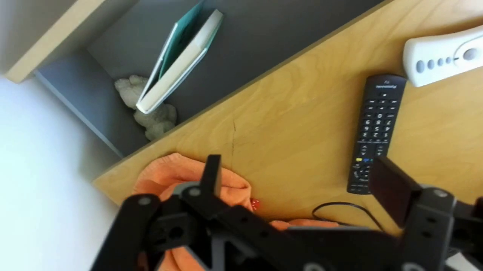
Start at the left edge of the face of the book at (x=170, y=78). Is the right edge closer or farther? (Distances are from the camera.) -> closer
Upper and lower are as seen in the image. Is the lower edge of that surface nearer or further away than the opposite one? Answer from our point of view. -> further away
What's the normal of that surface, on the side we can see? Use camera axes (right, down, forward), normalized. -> [-0.28, 0.41, -0.87]
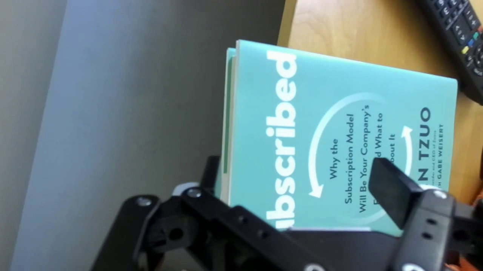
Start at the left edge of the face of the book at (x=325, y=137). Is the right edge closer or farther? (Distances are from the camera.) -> farther
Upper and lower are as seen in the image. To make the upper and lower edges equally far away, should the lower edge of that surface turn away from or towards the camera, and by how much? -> turn it towards the camera by 4 degrees
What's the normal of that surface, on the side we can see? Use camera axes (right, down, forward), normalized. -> [0.35, 0.05, -0.93]
